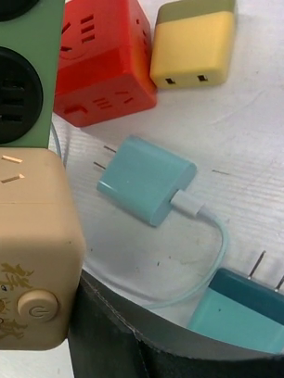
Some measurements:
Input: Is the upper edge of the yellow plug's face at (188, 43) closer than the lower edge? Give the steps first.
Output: Normal (right, down, forward): x=-0.24, y=-0.11, z=-0.96
Result: no
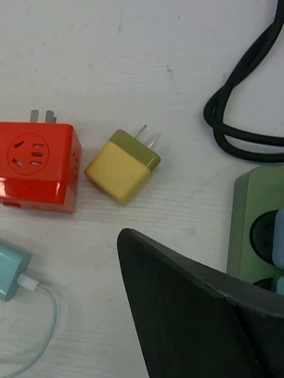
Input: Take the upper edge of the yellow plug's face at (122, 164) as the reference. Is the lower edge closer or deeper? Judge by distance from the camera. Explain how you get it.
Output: Normal (right, down, forward): x=0.05, y=-0.18, z=-0.98
Result: closer
